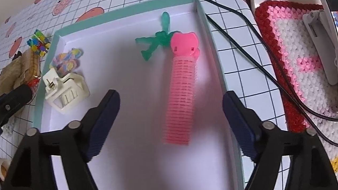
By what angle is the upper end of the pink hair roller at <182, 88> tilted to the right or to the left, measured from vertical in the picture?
To the right by 6 deg

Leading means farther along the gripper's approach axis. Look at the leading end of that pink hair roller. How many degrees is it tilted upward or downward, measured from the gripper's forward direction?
Upward by 48 deg

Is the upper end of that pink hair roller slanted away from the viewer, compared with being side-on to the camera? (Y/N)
Y

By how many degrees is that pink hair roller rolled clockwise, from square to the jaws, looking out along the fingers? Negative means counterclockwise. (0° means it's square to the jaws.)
9

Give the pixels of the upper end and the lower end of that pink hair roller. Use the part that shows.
<187, 31> and <175, 144>

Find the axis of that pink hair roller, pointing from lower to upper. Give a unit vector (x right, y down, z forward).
x=0.12, y=-0.98, z=0.18

